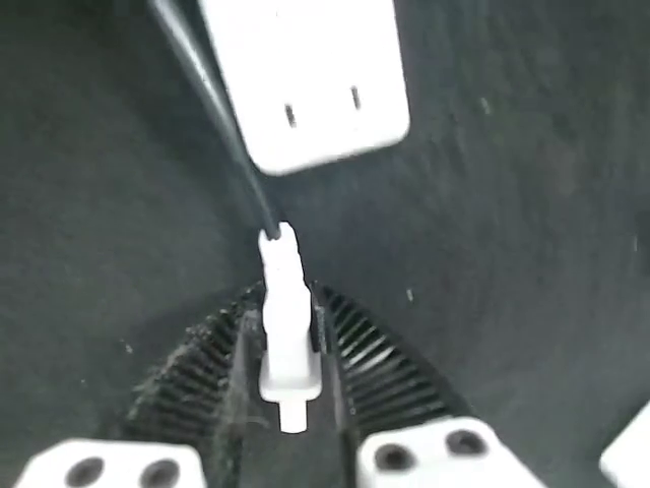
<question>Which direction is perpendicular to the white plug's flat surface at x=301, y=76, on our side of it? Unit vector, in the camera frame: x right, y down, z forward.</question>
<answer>[0.15, 0.45, -0.88]</answer>
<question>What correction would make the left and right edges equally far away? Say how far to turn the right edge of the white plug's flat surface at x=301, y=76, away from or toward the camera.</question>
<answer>turn it toward the camera by 6 degrees</answer>
